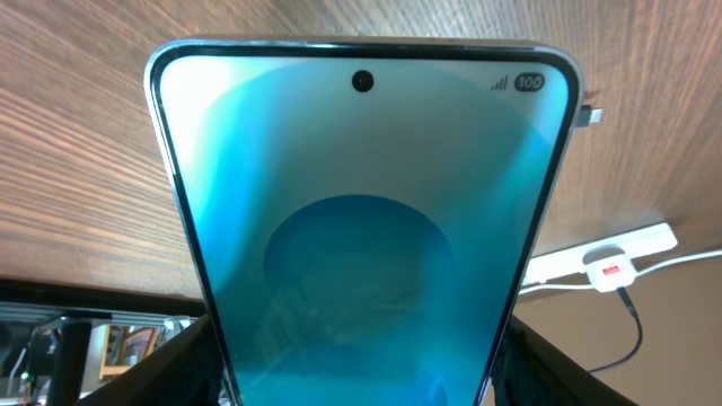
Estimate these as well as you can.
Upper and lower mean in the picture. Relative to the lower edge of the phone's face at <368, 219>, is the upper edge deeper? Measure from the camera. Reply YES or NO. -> NO
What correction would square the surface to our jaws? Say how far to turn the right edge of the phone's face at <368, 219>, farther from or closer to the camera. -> 0°
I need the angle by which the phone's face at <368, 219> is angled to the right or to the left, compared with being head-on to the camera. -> Right by 1°
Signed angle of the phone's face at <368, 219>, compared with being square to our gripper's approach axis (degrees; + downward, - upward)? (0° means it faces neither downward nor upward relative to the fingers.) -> 2
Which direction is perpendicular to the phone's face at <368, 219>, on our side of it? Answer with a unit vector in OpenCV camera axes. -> x=-0.01, y=0.46, z=-0.89
